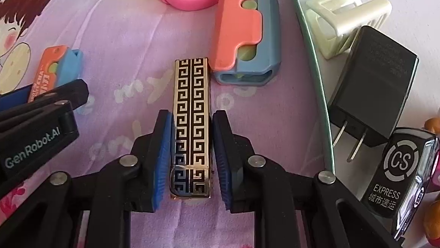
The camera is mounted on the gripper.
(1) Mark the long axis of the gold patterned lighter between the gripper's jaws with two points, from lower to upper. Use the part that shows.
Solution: column 190, row 198 and column 191, row 57
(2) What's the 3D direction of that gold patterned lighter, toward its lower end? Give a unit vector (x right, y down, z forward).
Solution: [0.06, 0.92, -0.39]
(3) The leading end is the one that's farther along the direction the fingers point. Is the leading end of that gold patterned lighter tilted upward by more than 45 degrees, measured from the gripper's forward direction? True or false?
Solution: False
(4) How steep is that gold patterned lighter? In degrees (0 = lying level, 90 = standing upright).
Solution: 8 degrees
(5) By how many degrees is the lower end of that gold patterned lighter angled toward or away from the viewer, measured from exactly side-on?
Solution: Toward by 24 degrees
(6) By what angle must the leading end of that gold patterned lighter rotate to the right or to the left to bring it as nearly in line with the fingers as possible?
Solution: Turn it left by 1 degree
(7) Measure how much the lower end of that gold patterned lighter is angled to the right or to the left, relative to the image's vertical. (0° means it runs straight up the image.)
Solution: 0 degrees
